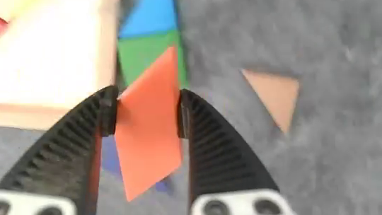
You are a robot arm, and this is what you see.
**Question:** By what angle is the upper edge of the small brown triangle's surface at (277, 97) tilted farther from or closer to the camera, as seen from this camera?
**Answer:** 24° closer to the camera

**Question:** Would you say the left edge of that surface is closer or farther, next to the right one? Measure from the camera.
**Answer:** Closer

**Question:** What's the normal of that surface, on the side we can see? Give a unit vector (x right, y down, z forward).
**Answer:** [0.09, 0.42, -0.90]

